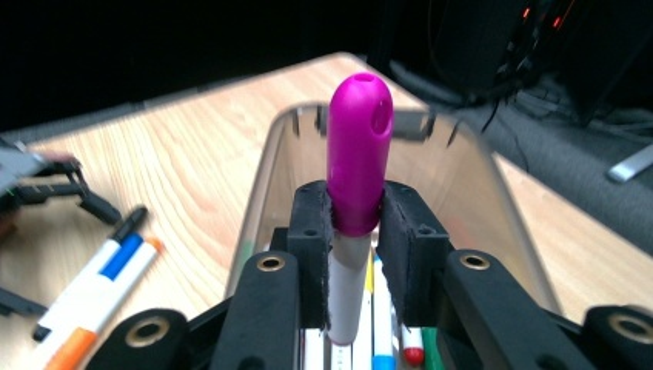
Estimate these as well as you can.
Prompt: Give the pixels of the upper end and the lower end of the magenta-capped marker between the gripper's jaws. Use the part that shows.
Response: <365, 73> and <351, 235>

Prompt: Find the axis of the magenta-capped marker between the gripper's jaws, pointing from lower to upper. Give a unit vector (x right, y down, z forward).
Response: x=0.02, y=-0.83, z=-0.56

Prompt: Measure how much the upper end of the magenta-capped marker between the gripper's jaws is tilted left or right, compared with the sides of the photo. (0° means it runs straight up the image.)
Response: 5° right

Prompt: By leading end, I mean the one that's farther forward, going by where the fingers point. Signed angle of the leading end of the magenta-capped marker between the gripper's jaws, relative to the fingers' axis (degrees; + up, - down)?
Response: -74

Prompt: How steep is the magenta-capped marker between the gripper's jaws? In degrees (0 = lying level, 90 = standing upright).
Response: 76°

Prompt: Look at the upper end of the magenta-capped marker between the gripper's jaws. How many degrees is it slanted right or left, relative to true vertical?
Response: 3° left

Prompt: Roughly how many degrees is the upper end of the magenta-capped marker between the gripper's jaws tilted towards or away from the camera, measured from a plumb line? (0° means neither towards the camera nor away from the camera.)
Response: 14° away

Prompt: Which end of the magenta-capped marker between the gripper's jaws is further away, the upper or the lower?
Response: Lower

